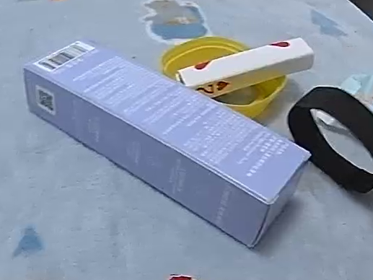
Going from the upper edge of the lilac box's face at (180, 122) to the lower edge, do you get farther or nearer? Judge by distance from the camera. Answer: Nearer
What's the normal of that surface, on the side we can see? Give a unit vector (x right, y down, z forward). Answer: [0.12, -0.75, -0.65]
